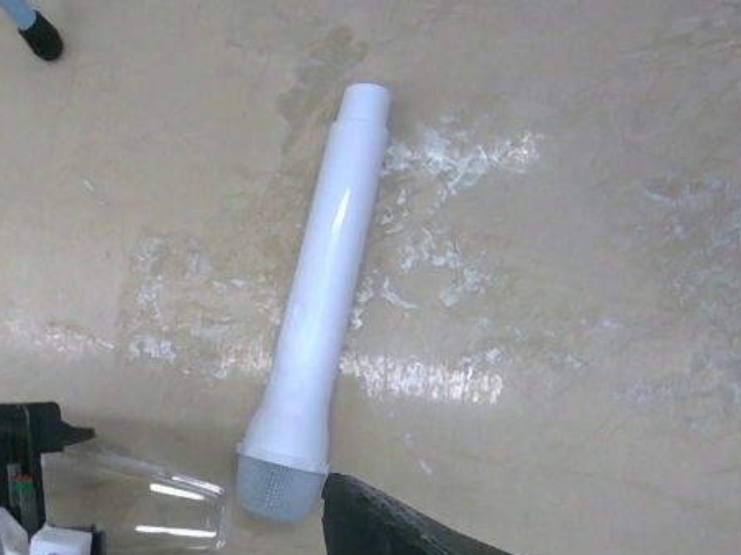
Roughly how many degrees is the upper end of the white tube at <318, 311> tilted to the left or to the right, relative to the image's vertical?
To the right by 12°.

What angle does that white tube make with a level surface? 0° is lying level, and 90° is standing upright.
5°.

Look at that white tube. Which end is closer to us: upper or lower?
The lower end.

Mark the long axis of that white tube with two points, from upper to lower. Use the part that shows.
<368, 83> and <271, 518>

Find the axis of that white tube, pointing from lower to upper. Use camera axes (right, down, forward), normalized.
(0.18, -0.95, 0.25)

